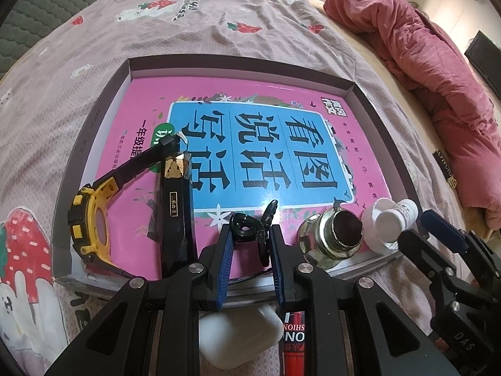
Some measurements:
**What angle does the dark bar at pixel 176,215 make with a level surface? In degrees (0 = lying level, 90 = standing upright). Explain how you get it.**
Ends: upper 177,152; lower 181,278
Axis, lower to upper (right, down, forward): x=-0.14, y=-0.92, z=0.37
Up: x=0.21, y=-0.42, z=-0.88
Result: 2 degrees

